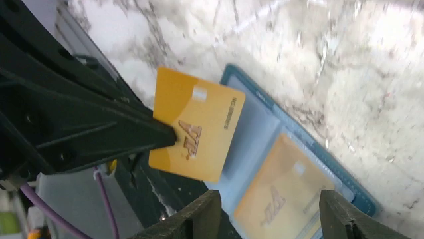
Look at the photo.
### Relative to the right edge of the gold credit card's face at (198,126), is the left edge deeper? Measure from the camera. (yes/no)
Yes.

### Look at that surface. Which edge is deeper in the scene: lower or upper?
The lower edge.

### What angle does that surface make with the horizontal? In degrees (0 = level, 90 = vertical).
50°.

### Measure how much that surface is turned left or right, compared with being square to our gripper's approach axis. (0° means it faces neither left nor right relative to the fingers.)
Left by 1°.

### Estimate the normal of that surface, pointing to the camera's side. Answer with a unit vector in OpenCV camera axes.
(-0.20, 0.53, -0.82)

